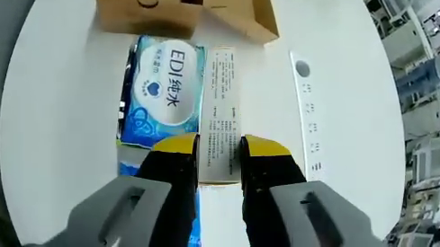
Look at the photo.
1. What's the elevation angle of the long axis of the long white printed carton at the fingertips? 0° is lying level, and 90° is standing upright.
16 degrees
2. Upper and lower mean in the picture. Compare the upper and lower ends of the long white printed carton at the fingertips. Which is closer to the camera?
the lower end
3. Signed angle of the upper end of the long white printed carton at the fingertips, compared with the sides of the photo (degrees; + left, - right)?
-2
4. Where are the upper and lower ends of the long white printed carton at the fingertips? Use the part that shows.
(222, 46) and (218, 186)
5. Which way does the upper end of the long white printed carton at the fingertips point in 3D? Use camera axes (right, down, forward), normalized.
x=0.03, y=-0.92, z=0.40
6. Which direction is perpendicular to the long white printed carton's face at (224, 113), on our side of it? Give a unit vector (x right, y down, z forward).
x=0.06, y=-0.40, z=-0.91
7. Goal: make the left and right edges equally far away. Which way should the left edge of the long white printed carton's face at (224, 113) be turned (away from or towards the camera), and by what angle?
turn it away from the camera by 5 degrees
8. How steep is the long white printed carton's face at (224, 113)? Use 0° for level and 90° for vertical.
23 degrees
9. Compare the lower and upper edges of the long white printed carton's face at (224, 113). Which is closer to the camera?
the lower edge
